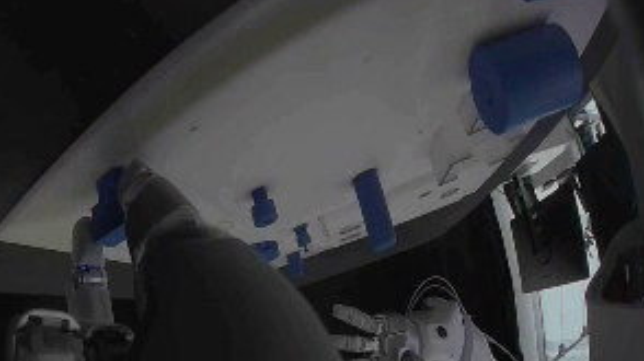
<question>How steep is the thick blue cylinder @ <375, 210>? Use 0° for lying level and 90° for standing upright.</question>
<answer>85 degrees.</answer>
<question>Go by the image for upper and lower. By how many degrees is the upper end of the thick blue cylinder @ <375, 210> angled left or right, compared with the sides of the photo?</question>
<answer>16 degrees left.</answer>
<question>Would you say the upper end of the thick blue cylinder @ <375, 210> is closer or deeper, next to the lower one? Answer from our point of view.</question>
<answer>Deeper.</answer>
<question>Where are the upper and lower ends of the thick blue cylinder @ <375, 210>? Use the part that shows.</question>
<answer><363, 172> and <385, 250></answer>
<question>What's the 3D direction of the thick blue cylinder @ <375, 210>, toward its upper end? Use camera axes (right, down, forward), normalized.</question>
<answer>(-0.35, -0.90, 0.26)</answer>
